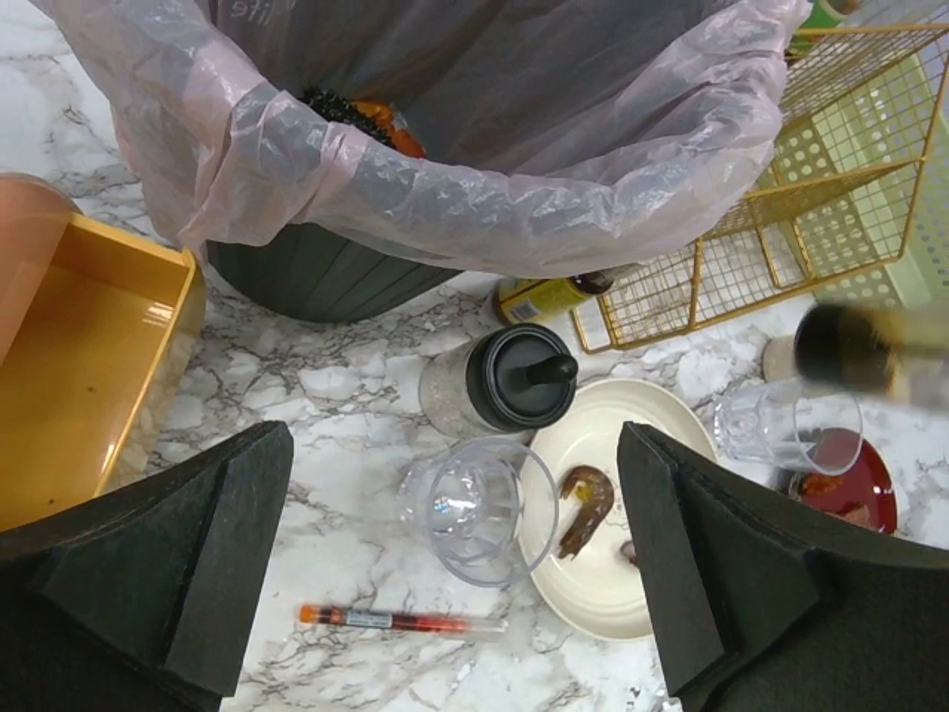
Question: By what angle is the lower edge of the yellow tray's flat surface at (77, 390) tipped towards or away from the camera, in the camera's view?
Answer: towards the camera by 6°

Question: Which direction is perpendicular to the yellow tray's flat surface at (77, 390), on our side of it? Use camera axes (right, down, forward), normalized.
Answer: (0.37, -0.15, -0.92)

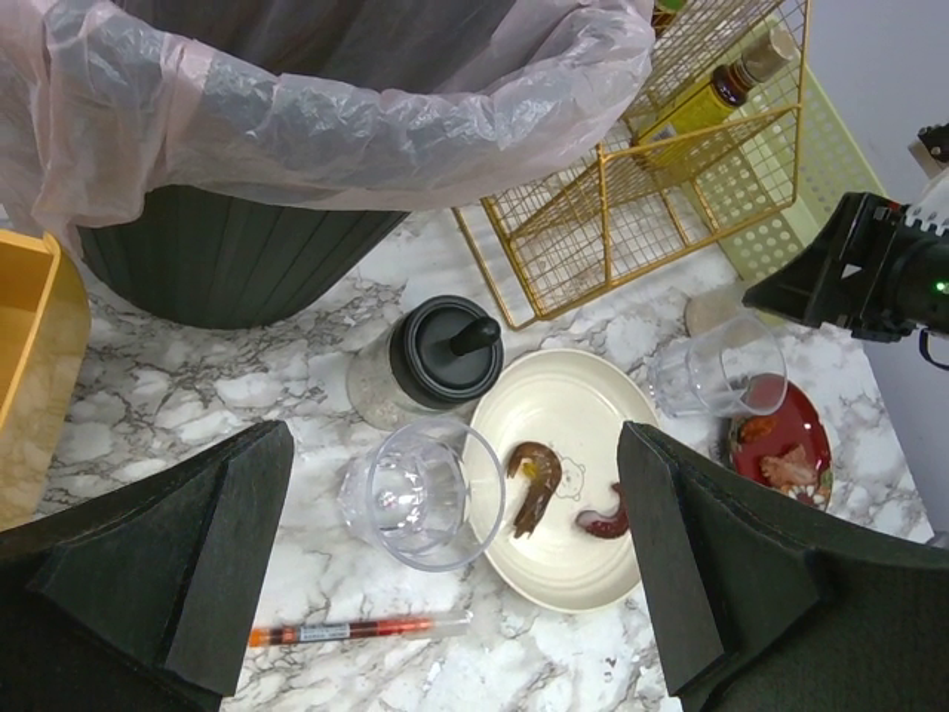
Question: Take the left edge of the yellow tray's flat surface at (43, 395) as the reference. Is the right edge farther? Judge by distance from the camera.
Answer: yes

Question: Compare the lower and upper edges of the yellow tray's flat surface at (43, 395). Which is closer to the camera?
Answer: the upper edge

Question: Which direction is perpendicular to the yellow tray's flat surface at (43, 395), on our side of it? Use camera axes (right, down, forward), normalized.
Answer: (0.89, 0.21, 0.39)

